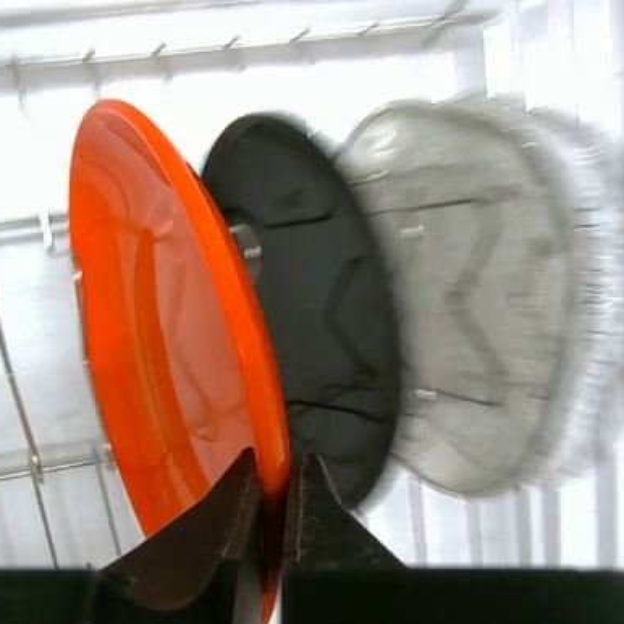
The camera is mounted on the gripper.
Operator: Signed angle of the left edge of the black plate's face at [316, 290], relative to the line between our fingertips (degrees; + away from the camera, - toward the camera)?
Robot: 53
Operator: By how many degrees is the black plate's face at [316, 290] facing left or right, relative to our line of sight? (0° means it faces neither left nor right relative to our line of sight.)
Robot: left by 54 deg
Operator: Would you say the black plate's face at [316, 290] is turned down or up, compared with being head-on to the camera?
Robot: down
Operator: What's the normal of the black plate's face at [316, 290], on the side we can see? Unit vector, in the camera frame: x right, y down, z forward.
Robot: (-0.80, 0.18, -0.57)
